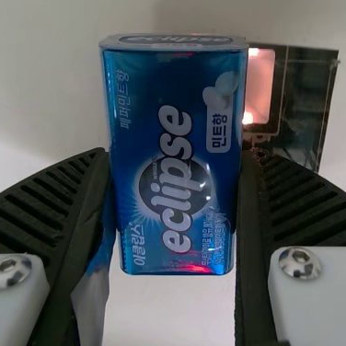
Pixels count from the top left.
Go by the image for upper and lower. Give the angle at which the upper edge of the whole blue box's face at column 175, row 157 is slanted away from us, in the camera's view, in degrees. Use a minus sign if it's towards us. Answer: -27
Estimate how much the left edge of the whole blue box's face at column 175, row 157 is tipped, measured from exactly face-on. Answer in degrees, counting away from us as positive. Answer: 5
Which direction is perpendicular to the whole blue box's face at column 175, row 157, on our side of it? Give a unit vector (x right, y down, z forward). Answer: x=-0.08, y=0.49, z=-0.87
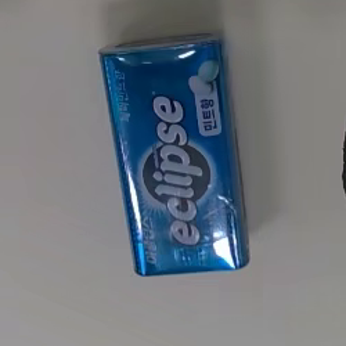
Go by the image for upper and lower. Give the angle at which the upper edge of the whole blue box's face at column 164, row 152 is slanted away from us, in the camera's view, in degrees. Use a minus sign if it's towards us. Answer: -18
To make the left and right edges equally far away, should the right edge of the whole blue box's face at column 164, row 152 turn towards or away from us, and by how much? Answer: Turn it 6° away from us.
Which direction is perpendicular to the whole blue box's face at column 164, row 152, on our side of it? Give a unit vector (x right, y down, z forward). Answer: x=-0.08, y=0.34, z=-0.94
